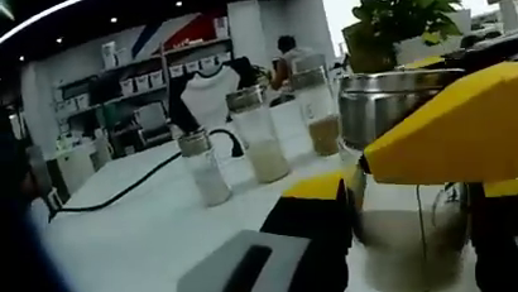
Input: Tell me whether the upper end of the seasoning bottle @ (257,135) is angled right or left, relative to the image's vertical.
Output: left
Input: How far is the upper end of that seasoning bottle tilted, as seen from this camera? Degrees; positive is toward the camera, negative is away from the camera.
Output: 10
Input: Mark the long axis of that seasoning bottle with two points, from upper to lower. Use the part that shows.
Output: (243,88) and (274,180)
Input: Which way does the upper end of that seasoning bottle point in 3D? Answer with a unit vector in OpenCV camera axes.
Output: [-0.31, -0.93, -0.21]
